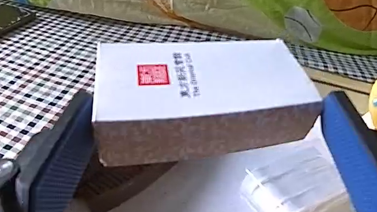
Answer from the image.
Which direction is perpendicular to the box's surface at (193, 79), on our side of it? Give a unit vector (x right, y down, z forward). x=0.06, y=-0.69, z=-0.72
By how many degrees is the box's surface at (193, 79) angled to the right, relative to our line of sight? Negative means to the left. 6
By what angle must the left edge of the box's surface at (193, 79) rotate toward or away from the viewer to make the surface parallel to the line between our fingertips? Turn it 5° away from the viewer.
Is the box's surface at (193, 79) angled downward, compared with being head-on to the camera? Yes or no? No.
